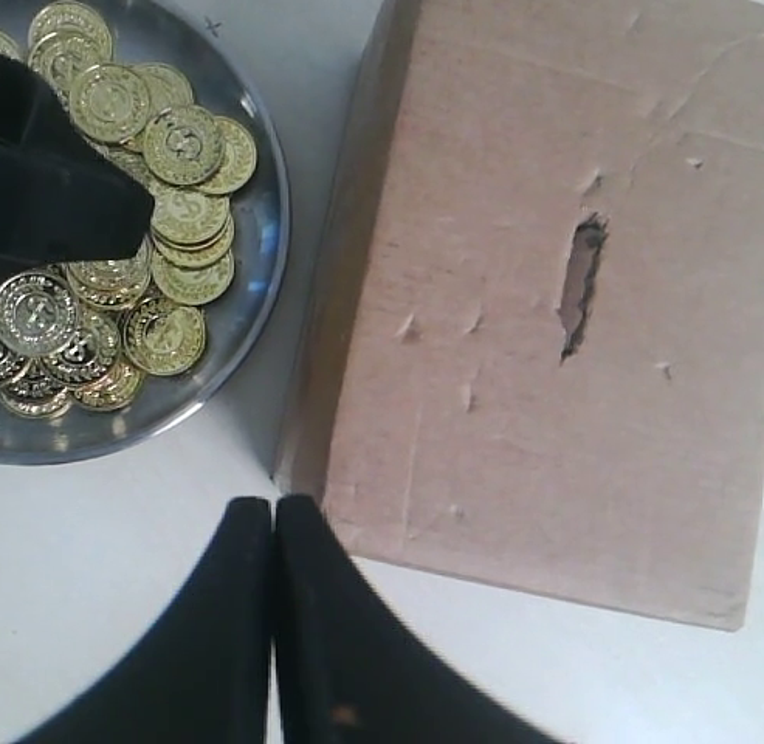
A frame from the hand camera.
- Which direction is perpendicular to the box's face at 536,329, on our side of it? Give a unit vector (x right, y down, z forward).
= [0.26, -0.05, -0.96]
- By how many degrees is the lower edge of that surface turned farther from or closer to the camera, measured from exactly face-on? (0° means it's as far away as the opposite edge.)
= 6° closer to the camera.
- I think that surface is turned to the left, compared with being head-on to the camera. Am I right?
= No.
